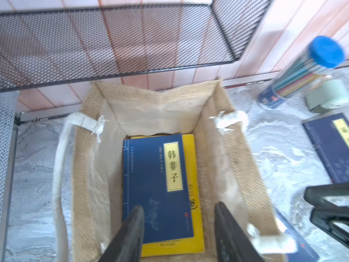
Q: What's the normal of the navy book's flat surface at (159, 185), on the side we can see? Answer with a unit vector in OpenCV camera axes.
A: (0.00, -0.32, -0.95)
